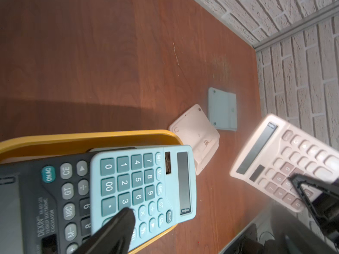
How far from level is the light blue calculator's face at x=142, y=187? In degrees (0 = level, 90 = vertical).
1 deg
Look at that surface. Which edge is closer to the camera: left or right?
the left edge
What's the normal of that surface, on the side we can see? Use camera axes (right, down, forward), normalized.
(0.53, -0.10, -0.84)
